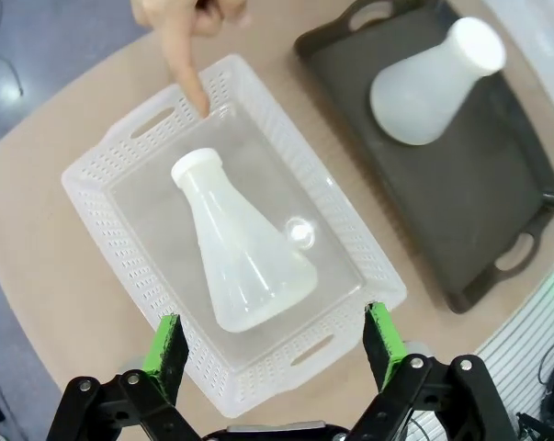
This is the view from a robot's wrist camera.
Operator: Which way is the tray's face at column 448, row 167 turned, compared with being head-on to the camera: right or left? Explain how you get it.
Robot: Normal (right, down, forward): x=0.11, y=-0.05, z=-0.99
Result: right
